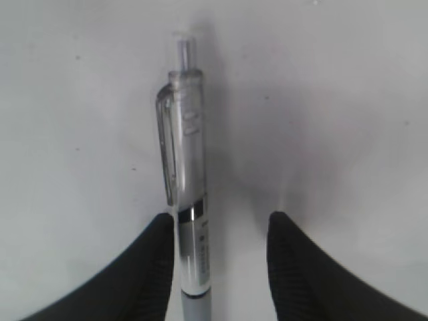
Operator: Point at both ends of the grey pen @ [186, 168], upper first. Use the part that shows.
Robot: [176, 35] and [196, 309]
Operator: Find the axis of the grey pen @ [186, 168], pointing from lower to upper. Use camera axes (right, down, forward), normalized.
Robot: (-0.05, -0.95, -0.30)
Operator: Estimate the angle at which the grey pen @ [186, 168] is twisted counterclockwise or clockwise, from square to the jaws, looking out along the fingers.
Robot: 3° counterclockwise
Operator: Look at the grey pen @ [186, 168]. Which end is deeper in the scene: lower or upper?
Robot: lower
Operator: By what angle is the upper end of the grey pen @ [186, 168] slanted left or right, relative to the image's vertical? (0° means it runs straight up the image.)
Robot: 4° left
